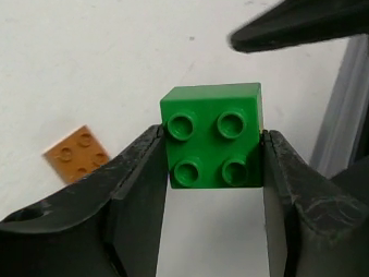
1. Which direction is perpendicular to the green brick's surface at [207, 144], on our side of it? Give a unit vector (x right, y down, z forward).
[-0.13, 0.24, -0.96]
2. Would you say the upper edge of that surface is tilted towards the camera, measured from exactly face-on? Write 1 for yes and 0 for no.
1
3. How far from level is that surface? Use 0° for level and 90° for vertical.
49°
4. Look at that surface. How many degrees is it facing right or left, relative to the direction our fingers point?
Left by 1°
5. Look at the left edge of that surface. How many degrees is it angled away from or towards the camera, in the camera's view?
Away by 5°
